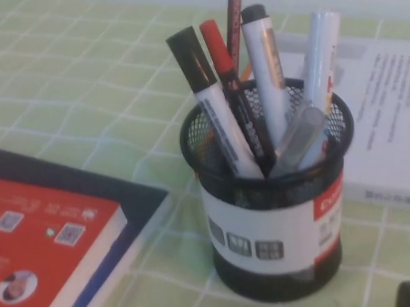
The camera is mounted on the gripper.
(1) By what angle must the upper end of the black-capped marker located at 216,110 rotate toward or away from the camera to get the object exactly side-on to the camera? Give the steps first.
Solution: Ends: upper 178,32; lower 252,183
Axis, lower to upper (right, down, forward): [-0.45, -0.88, -0.12]
Result: turn it 4 deg away from the camera
